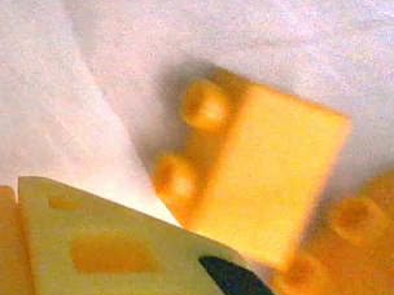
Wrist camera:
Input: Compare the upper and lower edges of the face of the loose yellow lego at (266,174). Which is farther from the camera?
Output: lower
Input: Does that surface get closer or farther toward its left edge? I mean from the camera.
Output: closer
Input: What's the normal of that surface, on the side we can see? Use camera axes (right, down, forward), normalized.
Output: (0.37, 0.32, -0.87)
